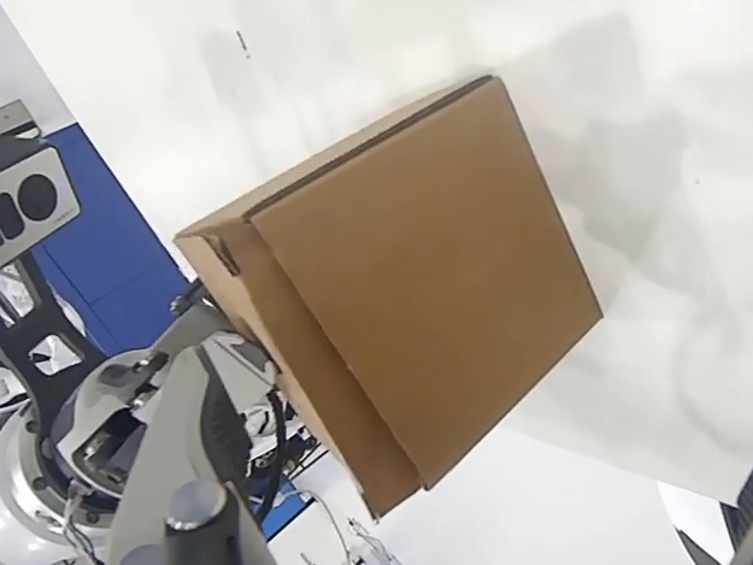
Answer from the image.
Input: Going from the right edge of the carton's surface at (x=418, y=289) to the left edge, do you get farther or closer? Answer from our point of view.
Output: Closer.
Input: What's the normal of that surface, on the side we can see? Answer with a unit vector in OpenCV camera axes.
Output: [0.40, 0.04, -0.92]
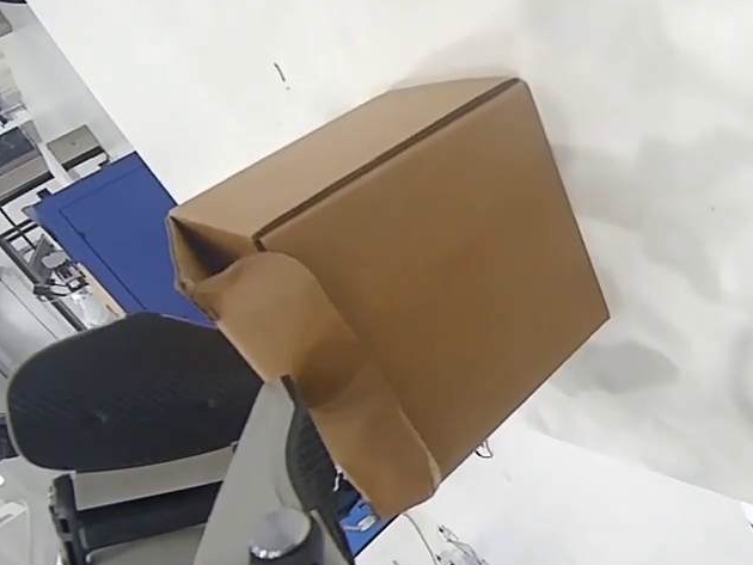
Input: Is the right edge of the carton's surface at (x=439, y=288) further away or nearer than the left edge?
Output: Further away.
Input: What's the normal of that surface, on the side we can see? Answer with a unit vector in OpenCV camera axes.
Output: [0.40, 0.10, -0.91]
